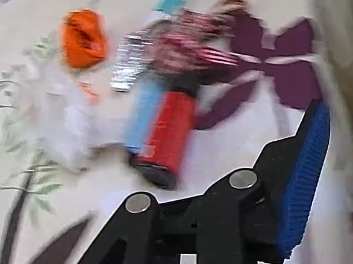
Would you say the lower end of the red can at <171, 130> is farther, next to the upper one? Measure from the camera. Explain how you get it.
Ends: lower <155, 185>; upper <189, 75>
Axis, upper to lower (right, down, forward): x=-0.27, y=0.78, z=-0.56
Result: No
